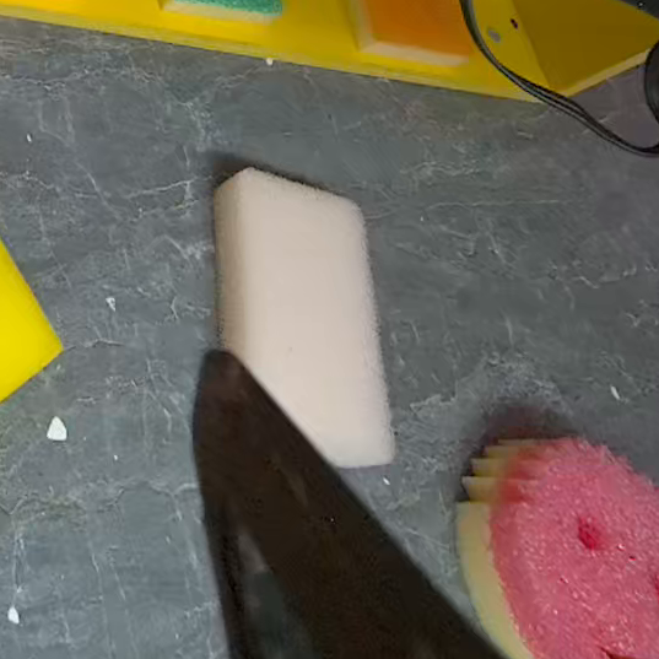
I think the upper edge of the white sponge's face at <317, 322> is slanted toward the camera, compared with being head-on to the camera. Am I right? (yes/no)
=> No
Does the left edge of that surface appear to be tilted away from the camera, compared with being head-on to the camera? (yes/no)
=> No
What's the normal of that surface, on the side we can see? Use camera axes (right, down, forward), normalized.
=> [0.59, -0.22, -0.78]
